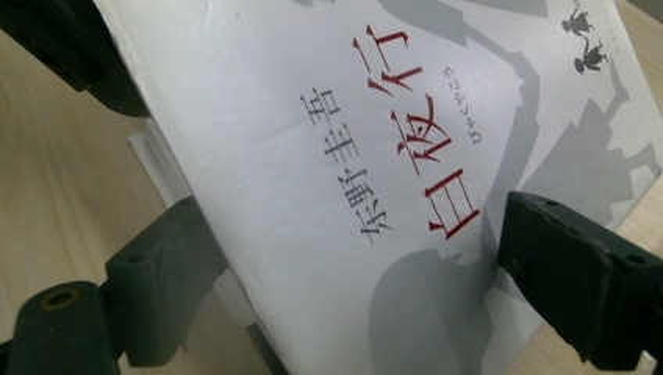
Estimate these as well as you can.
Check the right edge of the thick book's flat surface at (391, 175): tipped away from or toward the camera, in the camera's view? away from the camera
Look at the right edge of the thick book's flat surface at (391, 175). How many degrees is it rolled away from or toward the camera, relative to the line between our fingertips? 25 deg away from the camera
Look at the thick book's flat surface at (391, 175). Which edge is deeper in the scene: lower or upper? the upper edge
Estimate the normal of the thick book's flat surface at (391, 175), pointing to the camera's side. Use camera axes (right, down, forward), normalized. x=0.42, y=-0.09, z=-0.90
